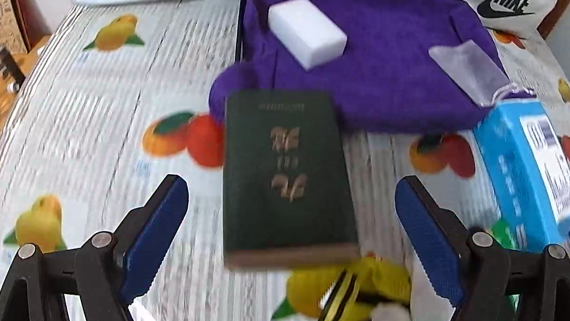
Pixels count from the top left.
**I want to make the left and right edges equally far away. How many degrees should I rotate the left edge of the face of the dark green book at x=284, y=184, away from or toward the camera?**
Turn it 5° away from the camera.

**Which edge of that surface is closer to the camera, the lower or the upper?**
The lower edge.

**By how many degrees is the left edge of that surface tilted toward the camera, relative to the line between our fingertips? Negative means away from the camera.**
5

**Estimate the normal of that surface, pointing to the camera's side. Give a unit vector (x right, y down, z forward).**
[0.08, -0.40, -0.91]

